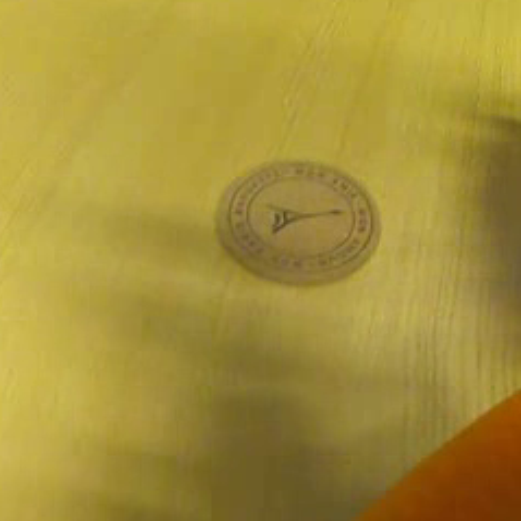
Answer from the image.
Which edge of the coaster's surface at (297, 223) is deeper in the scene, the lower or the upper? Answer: Upper
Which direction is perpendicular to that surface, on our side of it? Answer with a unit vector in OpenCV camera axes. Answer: (-0.02, -0.56, -0.83)
